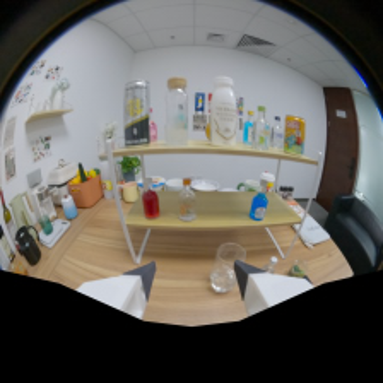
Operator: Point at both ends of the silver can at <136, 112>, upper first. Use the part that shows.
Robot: <138, 80> and <137, 144>
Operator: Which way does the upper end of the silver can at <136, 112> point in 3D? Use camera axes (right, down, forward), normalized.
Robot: (0.03, -0.91, -0.41)
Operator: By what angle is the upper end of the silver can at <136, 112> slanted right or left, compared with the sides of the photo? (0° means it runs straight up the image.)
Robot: 1° right
